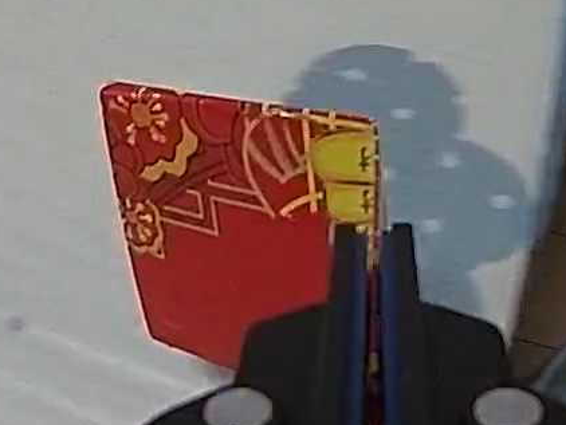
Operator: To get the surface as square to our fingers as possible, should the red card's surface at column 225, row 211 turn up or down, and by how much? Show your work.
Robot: Normal (right, down, forward): [-0.56, 0.43, -0.70]
Fingers: [0.09, -0.45, 0.89]
Result: turn it up by 3°
